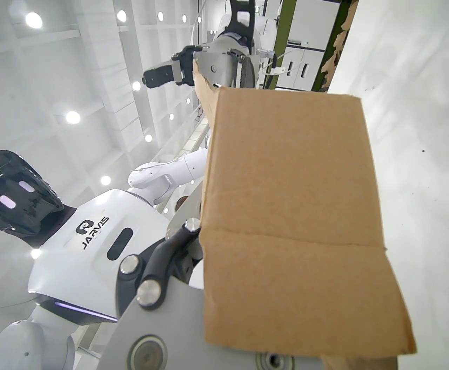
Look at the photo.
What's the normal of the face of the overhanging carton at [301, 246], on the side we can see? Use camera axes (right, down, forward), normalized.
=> [0.00, -0.46, -0.89]
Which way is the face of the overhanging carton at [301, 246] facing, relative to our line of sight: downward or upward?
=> Up.
